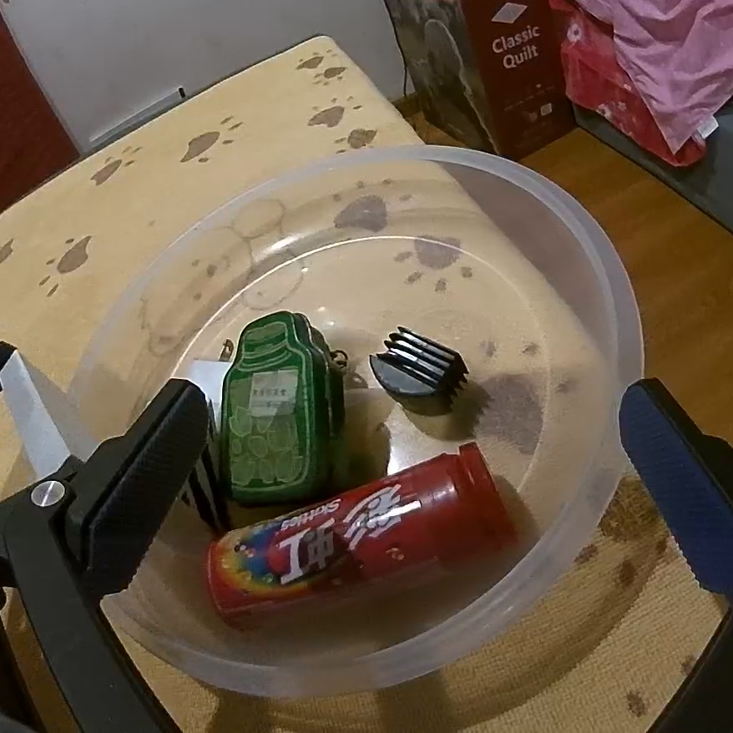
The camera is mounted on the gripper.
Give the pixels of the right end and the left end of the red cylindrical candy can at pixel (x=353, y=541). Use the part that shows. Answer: (x=496, y=484) and (x=206, y=583)
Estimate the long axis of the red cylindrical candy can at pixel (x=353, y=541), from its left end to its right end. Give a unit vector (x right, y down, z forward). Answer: (0.91, -0.40, -0.13)
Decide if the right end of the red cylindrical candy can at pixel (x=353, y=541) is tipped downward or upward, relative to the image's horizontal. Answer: up
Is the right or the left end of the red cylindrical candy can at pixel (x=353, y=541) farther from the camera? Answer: left
